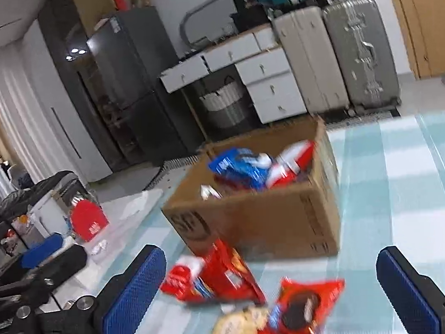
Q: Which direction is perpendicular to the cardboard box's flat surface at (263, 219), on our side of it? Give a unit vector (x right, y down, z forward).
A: [-0.37, 0.55, -0.75]
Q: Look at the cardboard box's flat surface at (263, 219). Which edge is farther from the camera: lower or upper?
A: lower
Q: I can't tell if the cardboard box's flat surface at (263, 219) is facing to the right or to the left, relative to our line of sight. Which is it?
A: left
